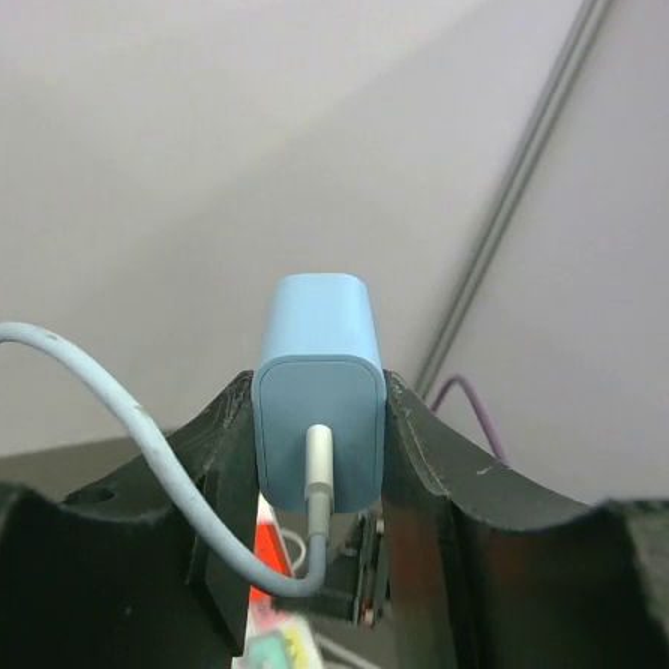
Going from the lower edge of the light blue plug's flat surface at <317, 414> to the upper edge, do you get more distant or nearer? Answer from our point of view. nearer
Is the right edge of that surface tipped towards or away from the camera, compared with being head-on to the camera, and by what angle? away from the camera by 1°
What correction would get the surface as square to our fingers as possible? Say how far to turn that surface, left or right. turn it left by 2°
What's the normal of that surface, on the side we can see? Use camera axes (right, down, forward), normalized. x=0.04, y=0.34, z=-0.94
